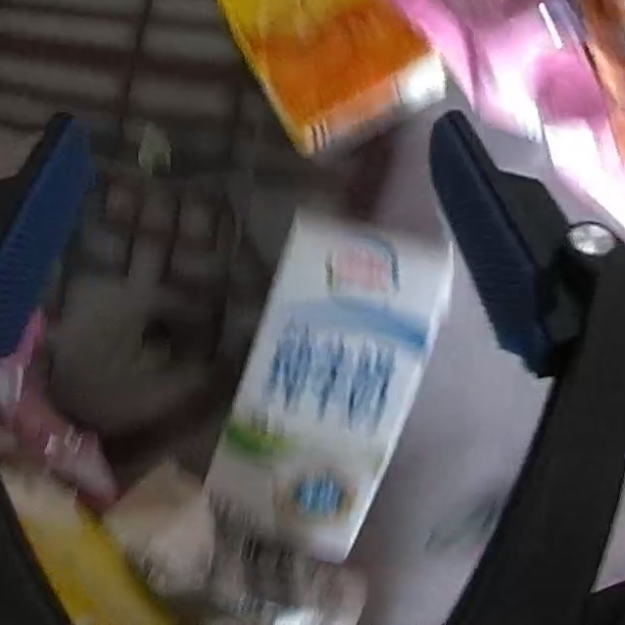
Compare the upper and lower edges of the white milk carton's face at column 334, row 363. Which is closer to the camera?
upper

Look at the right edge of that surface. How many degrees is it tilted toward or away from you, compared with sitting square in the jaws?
toward by 13°

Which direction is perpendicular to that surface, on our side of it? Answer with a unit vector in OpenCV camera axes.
[-0.14, 0.10, -0.98]

